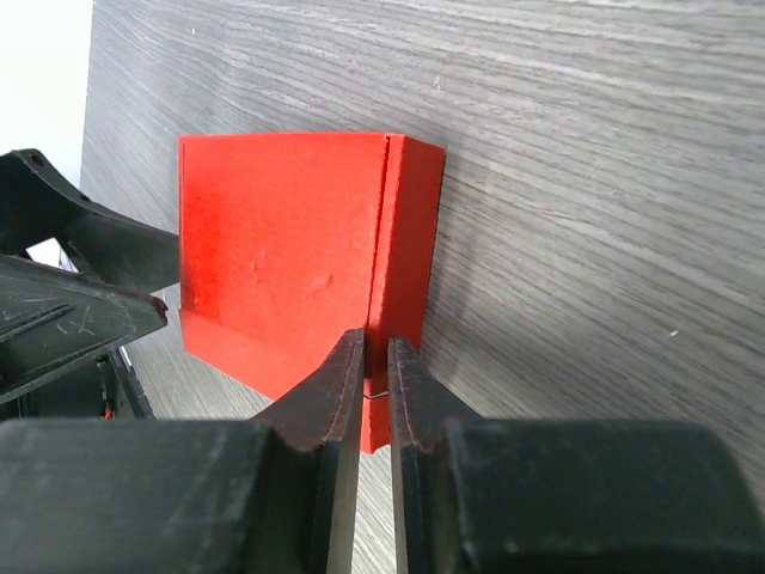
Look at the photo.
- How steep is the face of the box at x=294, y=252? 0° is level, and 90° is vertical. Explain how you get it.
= Normal (right, down, forward): [-0.65, 0.10, -0.76]
Up: [-0.73, 0.03, -0.68]
Result: 7°.
